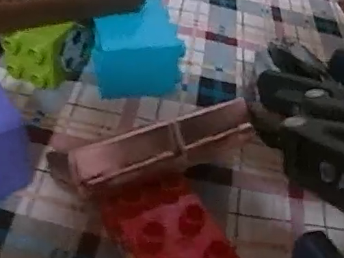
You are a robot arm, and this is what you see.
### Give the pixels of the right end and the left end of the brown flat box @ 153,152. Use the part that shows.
251,118 and 54,185

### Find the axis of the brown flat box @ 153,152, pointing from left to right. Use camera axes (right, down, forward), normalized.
(0.85, -0.27, 0.44)

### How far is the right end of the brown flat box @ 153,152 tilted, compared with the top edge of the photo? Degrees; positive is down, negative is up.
-19

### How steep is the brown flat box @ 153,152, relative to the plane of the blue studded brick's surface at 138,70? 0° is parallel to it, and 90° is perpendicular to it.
15 degrees

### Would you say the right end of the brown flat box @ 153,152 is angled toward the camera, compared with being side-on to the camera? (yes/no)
no

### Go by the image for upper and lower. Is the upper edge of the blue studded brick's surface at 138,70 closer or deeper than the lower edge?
closer

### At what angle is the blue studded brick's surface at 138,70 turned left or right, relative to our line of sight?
15 degrees right

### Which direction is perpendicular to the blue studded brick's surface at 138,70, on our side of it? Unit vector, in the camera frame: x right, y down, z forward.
(0.27, 0.69, -0.67)

